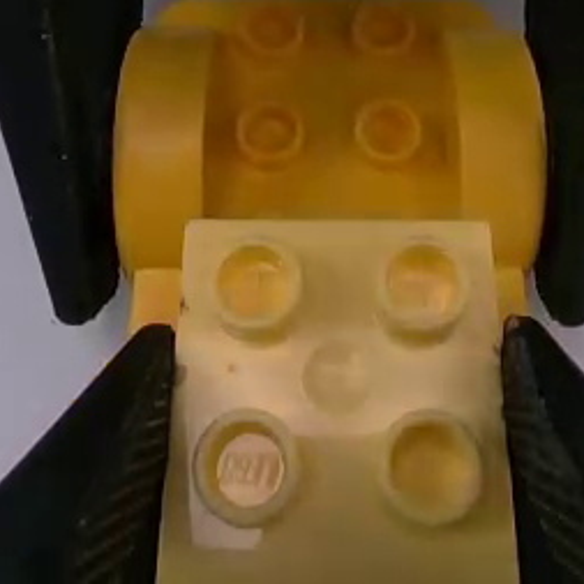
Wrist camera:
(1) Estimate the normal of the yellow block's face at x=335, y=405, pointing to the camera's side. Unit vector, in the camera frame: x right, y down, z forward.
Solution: [-0.03, -0.22, -0.98]
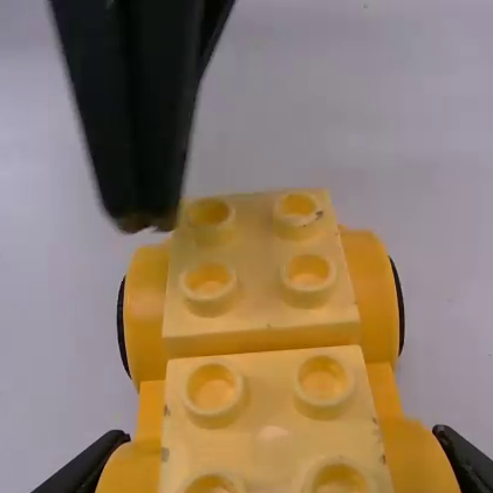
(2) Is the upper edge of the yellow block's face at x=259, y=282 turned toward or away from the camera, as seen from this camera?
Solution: away
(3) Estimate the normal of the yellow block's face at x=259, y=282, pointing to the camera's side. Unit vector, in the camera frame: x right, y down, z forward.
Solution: [-0.07, -0.64, -0.77]
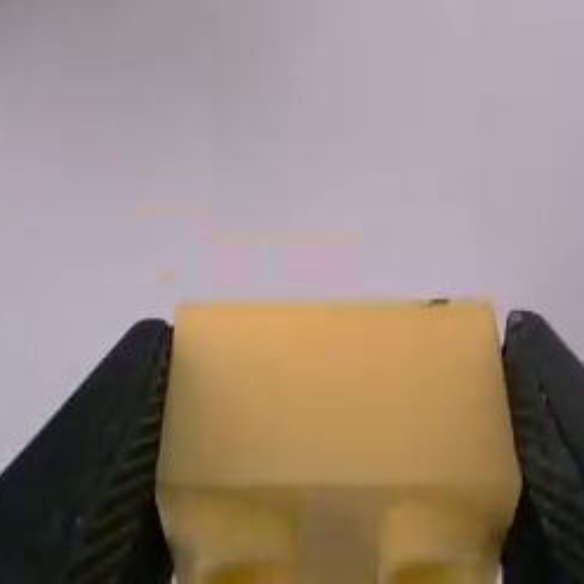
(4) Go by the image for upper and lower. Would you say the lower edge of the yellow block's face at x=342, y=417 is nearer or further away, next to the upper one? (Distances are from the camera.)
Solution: nearer
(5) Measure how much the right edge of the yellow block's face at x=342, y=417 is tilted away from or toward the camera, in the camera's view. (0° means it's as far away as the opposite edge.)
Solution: 0 degrees
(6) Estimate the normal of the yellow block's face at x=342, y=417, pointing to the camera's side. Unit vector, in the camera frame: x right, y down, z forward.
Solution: [-0.04, -0.58, -0.82]
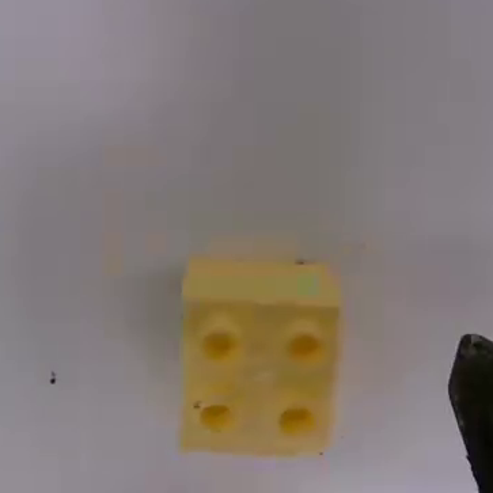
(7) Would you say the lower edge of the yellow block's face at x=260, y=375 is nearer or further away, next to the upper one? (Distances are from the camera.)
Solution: further away
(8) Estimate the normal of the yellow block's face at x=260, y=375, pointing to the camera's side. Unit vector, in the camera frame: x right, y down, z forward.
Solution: [0.05, 0.38, -0.92]
